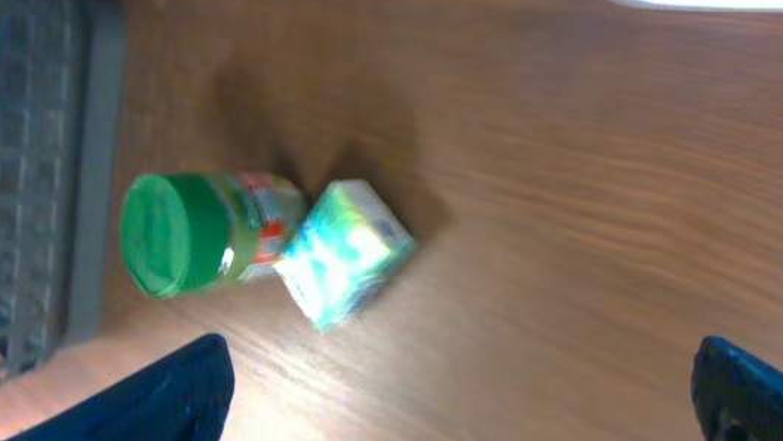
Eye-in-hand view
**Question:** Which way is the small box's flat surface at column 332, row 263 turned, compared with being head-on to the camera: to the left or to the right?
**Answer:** Left

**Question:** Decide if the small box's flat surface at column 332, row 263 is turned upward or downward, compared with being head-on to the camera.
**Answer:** Down

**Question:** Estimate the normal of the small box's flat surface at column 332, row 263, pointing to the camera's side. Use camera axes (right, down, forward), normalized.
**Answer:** (-0.60, 0.10, -0.80)

